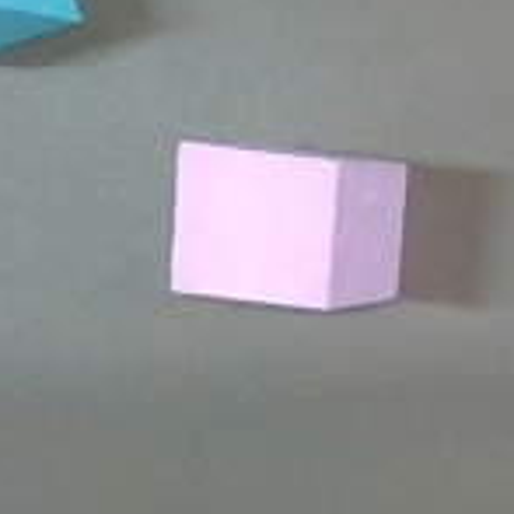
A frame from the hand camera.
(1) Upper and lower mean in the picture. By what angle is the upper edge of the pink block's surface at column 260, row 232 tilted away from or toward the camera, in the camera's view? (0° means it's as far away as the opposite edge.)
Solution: Toward the camera by 4°.
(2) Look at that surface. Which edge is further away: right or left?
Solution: The left edge.
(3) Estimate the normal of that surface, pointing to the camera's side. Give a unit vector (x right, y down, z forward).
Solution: (-0.50, 0.08, -0.86)
